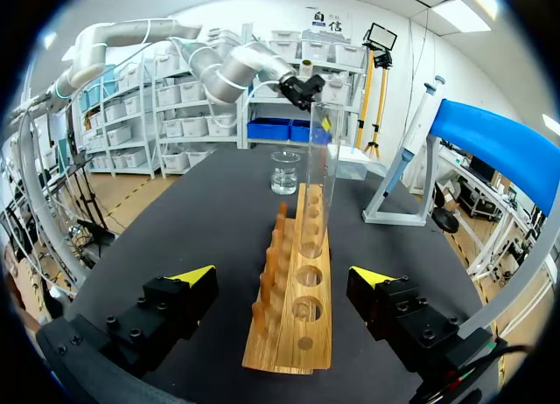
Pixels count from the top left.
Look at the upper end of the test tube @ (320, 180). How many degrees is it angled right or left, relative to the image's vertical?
6 degrees right.
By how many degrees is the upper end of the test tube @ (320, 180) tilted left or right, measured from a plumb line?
3 degrees left.
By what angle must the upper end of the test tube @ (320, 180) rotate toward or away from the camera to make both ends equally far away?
Turn it 25 degrees away from the camera.
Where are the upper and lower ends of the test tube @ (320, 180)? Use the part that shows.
(327, 102) and (309, 257)
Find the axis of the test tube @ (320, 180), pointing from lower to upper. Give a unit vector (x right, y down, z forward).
(0.02, -0.88, -0.48)
